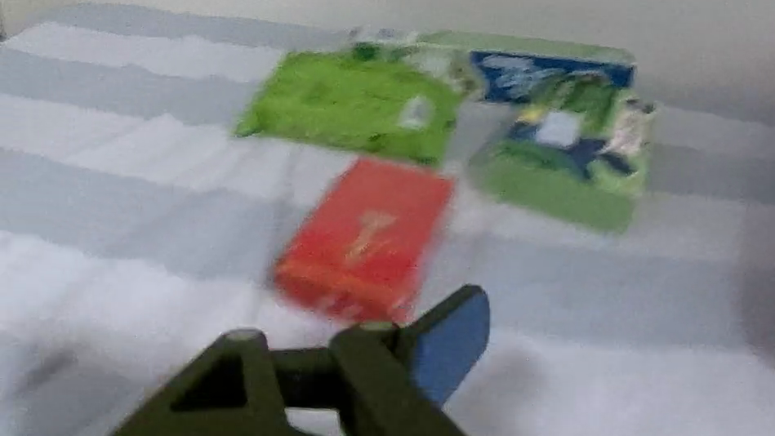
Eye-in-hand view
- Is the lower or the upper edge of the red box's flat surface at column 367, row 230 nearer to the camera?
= Lower
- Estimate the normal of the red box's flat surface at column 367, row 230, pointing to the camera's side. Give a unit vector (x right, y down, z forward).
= (0.02, -0.76, -0.66)
